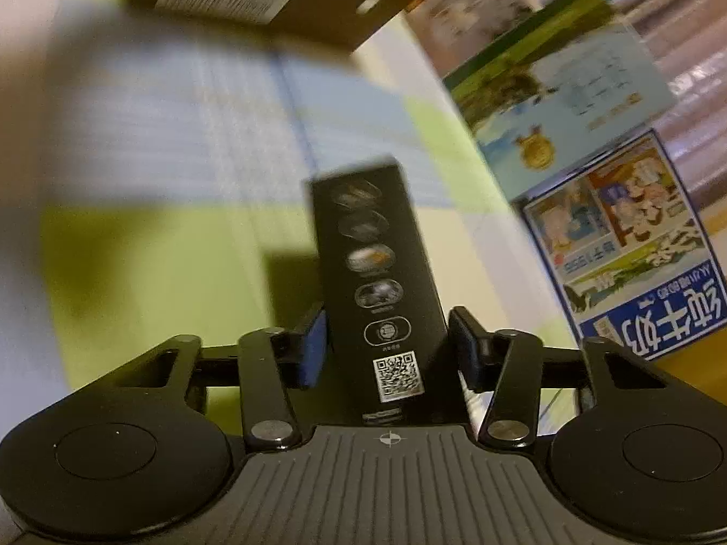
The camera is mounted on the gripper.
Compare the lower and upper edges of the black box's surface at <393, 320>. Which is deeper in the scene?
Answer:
upper
